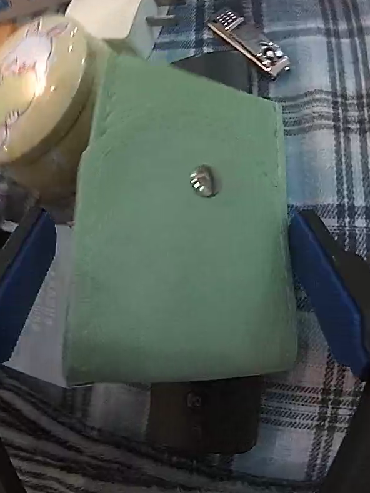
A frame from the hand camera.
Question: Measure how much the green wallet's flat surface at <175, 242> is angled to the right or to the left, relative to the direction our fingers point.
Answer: To the right by 4°.

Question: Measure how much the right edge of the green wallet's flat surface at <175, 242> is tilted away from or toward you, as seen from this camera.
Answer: Away from me by 4°.

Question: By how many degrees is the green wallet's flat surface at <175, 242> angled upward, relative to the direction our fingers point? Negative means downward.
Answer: 45

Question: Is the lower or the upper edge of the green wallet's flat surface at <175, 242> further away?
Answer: The upper edge.

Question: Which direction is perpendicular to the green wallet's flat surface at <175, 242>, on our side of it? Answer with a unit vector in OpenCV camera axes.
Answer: (0.09, -0.18, -0.98)

